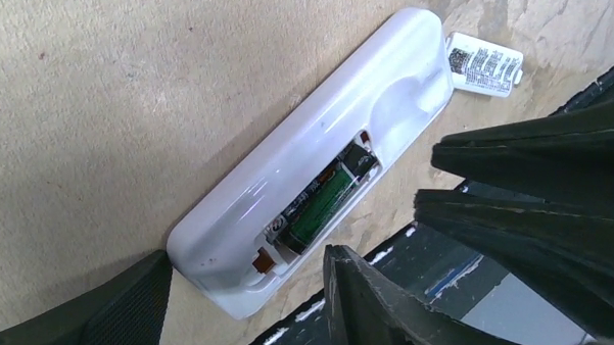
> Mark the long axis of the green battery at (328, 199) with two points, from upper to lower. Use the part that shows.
(366, 149) and (290, 249)
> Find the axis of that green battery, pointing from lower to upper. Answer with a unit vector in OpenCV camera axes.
[0.60, -0.79, 0.10]
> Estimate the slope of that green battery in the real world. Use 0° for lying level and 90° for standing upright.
2°
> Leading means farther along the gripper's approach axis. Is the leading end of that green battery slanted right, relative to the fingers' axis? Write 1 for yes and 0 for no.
1
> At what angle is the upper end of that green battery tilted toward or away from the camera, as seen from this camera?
away from the camera by 5°
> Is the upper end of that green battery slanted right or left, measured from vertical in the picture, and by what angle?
right by 37°
